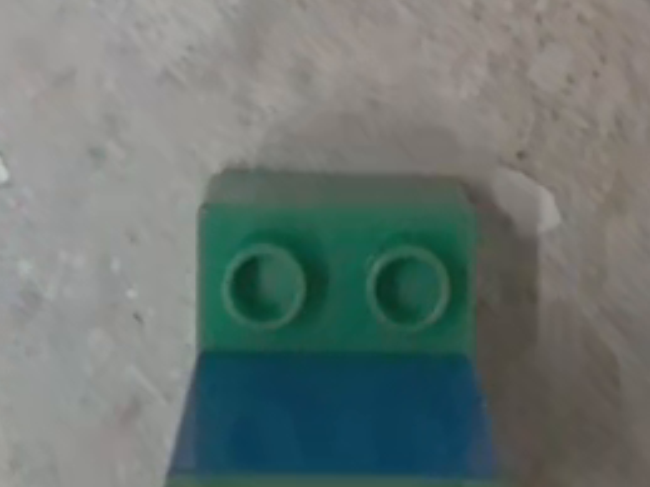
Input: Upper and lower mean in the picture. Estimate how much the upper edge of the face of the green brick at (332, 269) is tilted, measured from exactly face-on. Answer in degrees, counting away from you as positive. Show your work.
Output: Normal (right, down, forward): [-0.04, -0.06, -1.00]
Result: 2
